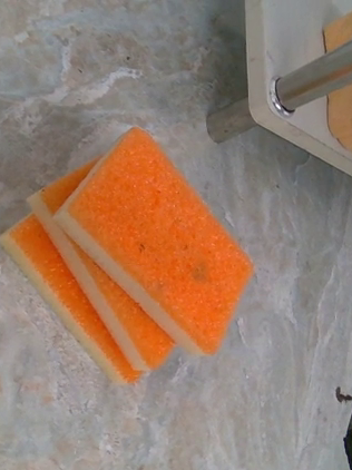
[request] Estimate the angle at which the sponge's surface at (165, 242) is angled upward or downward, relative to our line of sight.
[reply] 13° up
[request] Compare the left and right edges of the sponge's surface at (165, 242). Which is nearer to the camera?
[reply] left
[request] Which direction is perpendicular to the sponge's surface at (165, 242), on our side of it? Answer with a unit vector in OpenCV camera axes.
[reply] (0.67, -0.18, -0.72)
